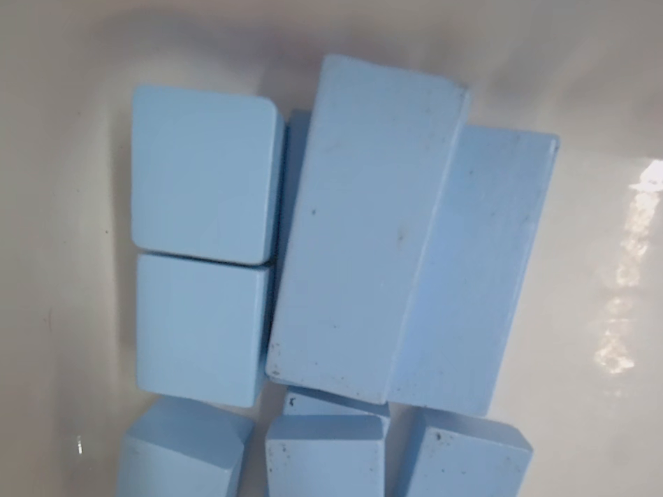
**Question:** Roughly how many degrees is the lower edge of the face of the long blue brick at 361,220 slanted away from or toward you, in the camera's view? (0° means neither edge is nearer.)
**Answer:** 0 deg

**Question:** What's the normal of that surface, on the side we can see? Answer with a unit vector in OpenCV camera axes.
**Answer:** x=-0.03, y=0.06, z=-1.00

